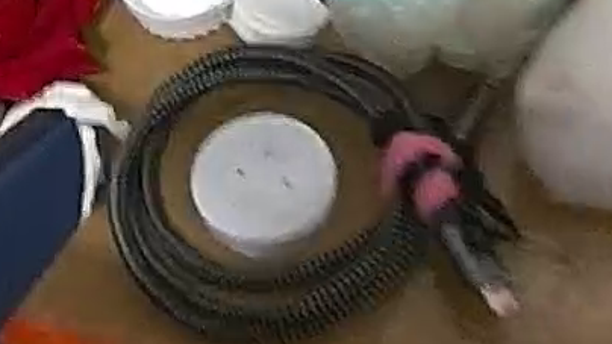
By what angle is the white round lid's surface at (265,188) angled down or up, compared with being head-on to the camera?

24° up

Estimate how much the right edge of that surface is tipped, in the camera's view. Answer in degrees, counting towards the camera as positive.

11

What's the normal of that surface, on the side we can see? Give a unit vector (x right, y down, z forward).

[-0.14, -0.42, -0.90]

